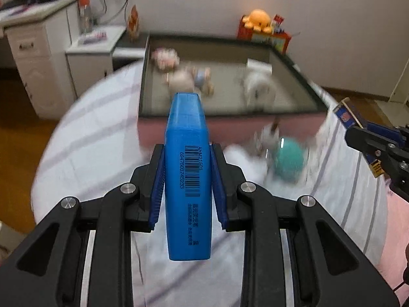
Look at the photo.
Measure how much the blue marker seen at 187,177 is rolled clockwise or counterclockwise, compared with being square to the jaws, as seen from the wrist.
1° counterclockwise.
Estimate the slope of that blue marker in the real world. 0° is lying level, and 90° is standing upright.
23°.
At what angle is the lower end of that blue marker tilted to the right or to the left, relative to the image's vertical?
1° to the right.
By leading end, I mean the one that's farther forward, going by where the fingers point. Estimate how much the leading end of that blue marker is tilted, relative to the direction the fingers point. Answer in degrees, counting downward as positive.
-46
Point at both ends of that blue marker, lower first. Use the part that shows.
189,260 and 186,92
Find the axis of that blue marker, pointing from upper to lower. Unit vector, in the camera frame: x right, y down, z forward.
[0.05, 0.98, -0.21]
